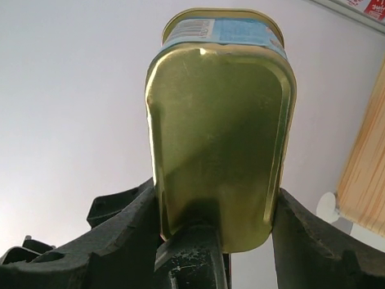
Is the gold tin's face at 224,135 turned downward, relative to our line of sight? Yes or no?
yes
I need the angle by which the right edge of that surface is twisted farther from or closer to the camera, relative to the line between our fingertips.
2 degrees closer
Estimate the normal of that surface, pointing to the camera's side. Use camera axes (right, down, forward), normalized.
(-0.10, 0.44, -0.89)
